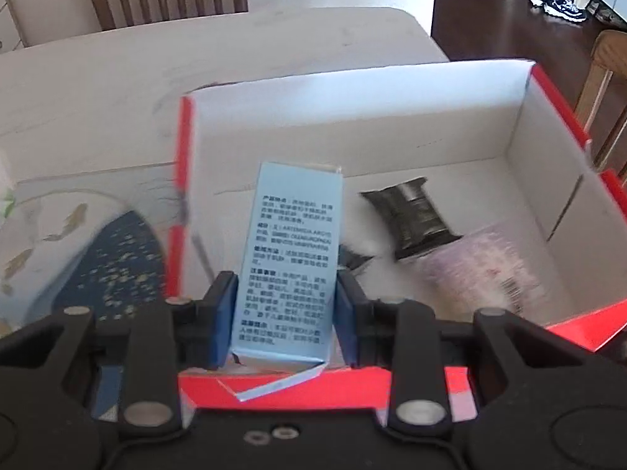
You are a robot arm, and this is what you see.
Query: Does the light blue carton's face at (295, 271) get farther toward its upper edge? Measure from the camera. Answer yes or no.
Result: Yes
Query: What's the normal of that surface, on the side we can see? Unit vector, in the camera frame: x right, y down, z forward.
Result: (0.15, -0.43, -0.89)
